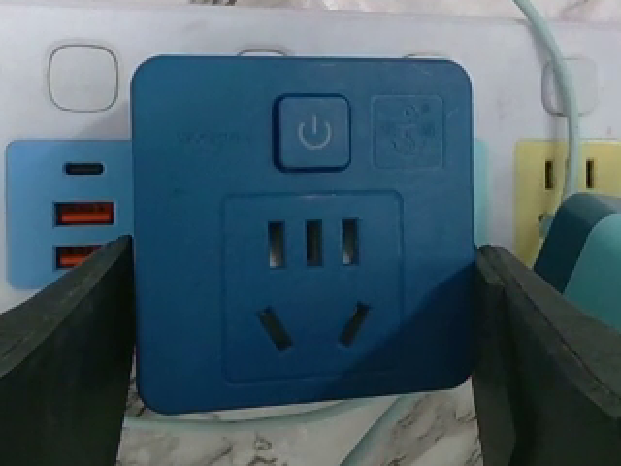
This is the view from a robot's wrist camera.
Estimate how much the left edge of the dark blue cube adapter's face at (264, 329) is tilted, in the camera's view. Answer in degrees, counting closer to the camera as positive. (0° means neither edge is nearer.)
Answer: 7
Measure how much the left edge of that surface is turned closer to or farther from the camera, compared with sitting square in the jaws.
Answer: Closer to the camera by 13 deg.
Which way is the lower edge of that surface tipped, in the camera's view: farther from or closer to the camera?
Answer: Farther from the camera.
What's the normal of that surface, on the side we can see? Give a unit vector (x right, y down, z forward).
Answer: x=0.18, y=0.11, z=-0.98
